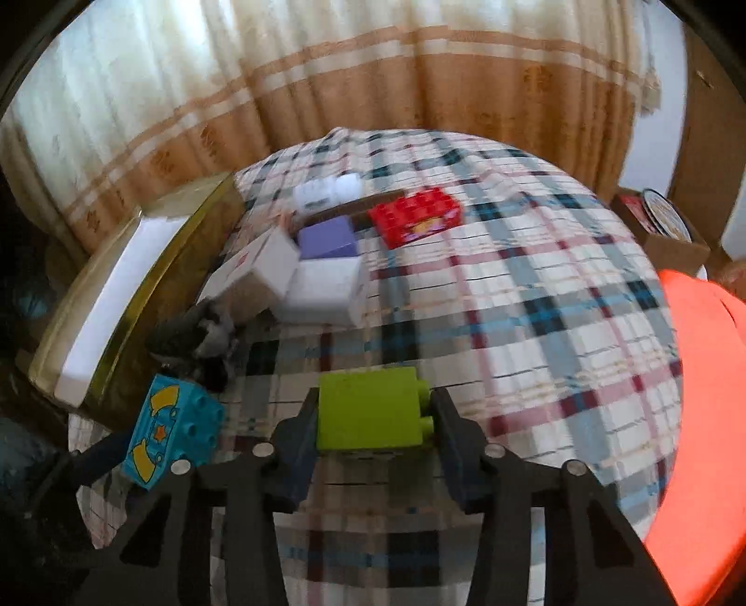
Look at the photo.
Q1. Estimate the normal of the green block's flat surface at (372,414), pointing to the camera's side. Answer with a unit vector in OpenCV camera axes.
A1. [-0.12, -0.59, -0.80]

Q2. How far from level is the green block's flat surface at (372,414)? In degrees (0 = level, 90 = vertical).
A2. 9 degrees

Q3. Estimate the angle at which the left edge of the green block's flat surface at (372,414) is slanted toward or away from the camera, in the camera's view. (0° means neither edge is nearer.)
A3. away from the camera by 7 degrees

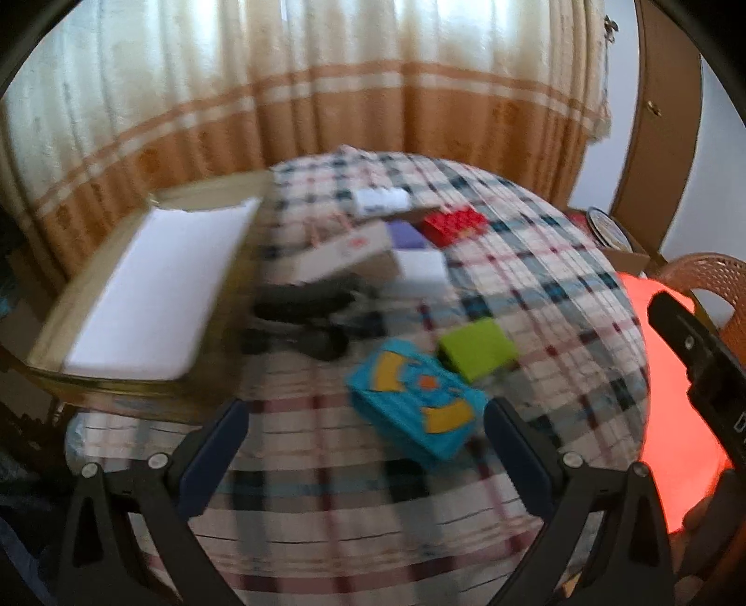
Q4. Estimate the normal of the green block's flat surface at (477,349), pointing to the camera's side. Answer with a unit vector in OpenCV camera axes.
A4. [0.00, -0.68, -0.73]

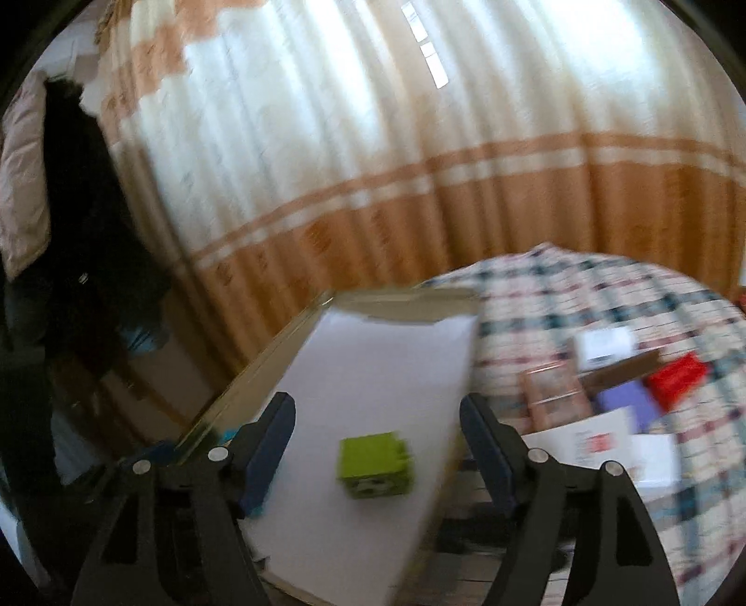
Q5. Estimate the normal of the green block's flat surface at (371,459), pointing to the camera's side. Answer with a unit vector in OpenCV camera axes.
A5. [-0.27, -0.85, -0.46]

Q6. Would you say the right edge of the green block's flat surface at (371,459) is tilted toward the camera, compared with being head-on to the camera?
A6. yes

